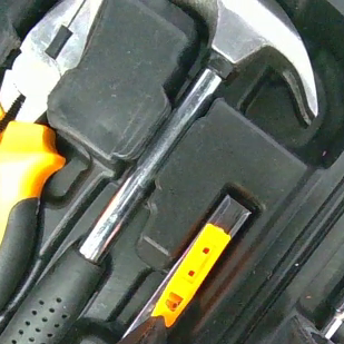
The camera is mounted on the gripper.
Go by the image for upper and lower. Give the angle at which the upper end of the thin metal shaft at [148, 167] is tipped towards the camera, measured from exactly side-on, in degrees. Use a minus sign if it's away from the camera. 4
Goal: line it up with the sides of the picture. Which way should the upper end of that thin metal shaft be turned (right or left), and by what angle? Turn it left by 34°.
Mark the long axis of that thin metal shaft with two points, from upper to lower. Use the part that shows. [214, 71] and [86, 259]
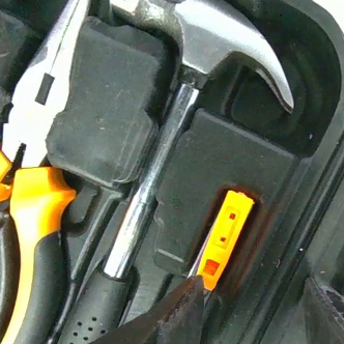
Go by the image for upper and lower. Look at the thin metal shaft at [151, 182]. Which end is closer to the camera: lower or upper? Upper.
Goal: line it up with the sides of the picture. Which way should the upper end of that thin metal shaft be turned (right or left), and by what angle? Turn it left by 22°.
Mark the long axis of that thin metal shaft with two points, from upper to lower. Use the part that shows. [189, 85] and [113, 278]
